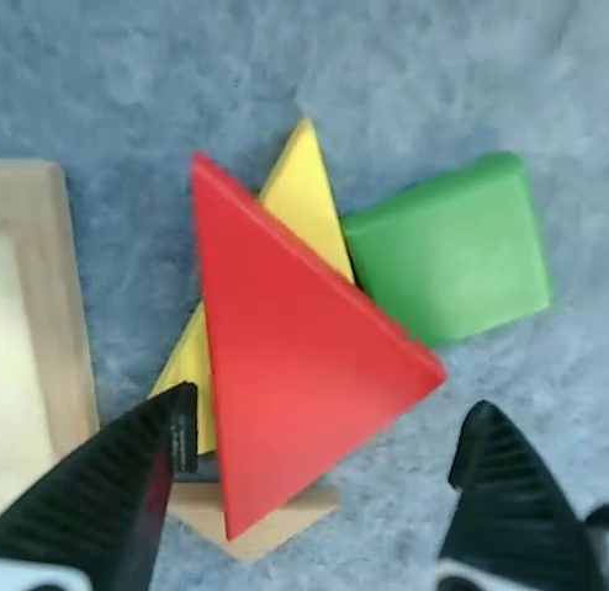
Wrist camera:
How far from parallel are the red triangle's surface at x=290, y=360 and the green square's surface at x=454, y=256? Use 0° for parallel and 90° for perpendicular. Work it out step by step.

Normal (right, down, forward): [0.03, 0.42, -0.91]
Other normal: [0.10, 0.43, -0.90]
Result: 4°

